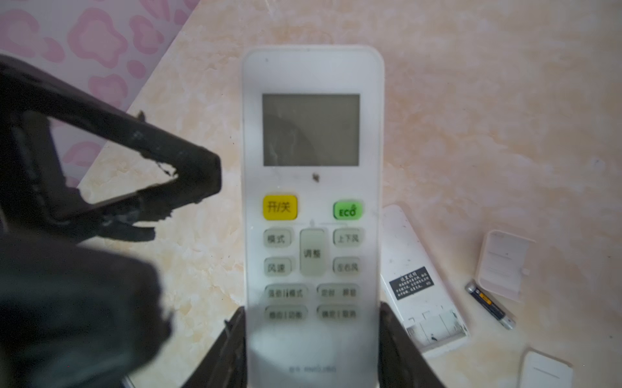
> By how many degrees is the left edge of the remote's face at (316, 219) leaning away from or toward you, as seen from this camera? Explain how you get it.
Normal (right, down, forward): [0.01, 0.05, -1.00]
Result: toward by 2 deg
